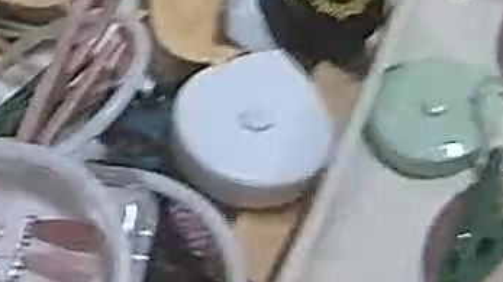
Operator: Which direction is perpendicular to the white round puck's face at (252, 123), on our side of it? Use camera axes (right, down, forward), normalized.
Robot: x=0.20, y=-0.58, z=-0.79
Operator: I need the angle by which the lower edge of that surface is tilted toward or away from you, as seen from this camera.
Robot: 38 degrees toward me
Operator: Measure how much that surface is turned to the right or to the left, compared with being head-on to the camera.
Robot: 14 degrees to the right
